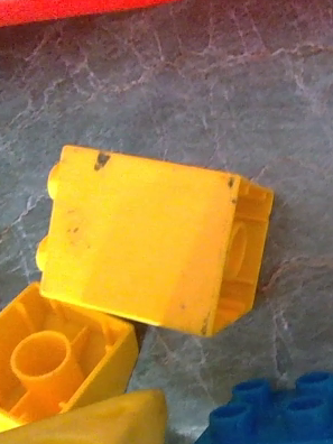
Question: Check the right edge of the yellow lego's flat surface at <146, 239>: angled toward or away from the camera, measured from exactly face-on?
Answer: toward

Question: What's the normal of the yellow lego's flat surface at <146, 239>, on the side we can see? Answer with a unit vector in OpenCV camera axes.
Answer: (-0.45, -0.02, -0.90)

